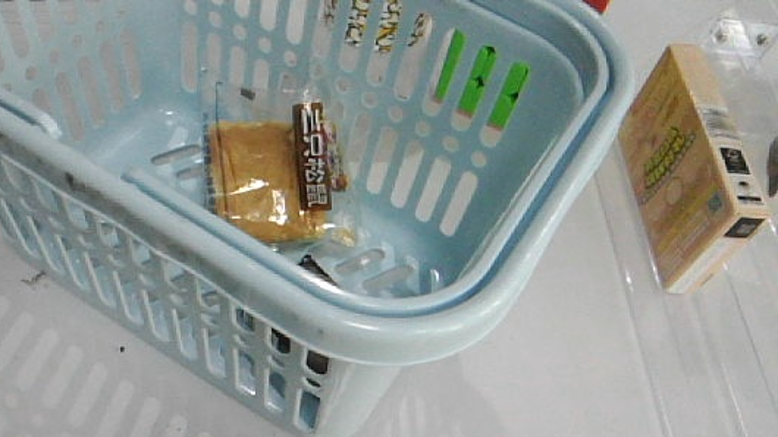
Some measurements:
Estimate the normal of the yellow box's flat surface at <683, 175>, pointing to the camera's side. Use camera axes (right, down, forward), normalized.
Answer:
(-0.97, -0.08, -0.21)
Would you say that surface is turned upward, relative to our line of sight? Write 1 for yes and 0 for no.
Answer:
1
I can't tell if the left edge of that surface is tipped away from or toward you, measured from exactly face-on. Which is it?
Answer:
away
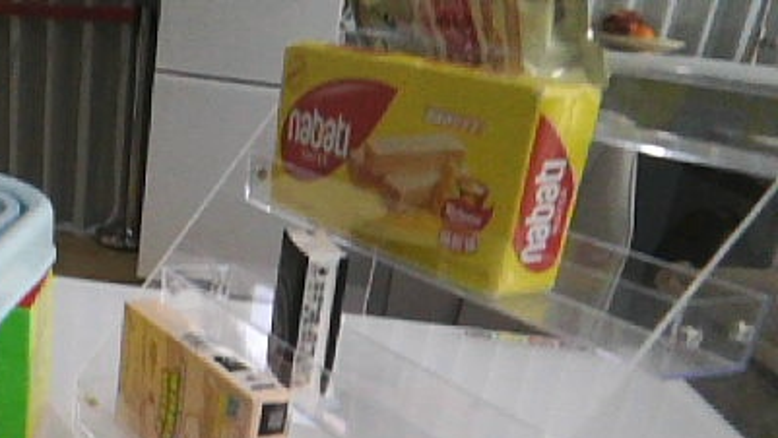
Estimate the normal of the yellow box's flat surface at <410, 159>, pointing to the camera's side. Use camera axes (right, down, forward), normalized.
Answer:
(-0.76, 0.00, -0.65)
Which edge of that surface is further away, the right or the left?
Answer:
left
